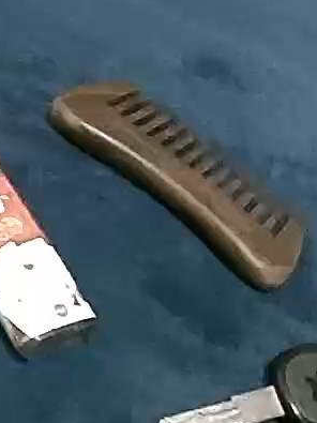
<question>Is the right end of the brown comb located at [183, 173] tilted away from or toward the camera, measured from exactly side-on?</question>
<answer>Toward.</answer>
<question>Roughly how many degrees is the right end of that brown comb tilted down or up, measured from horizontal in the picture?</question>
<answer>Down by 40 deg.</answer>
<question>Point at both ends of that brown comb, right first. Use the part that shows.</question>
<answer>[292, 273] and [65, 83]</answer>
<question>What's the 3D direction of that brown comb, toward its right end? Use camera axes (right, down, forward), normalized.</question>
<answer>[0.74, 0.65, -0.17]</answer>
